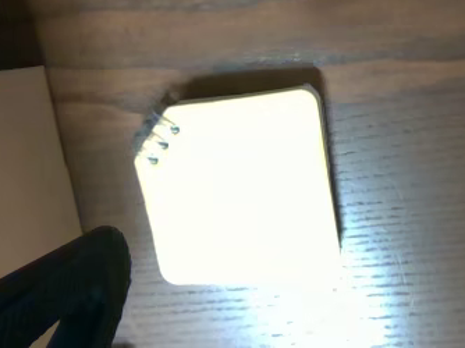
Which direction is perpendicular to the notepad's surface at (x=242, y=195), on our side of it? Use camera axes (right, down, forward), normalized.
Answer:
[-0.25, 0.36, -0.90]
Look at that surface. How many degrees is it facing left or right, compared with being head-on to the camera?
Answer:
Left by 15°
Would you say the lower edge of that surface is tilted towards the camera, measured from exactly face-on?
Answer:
No
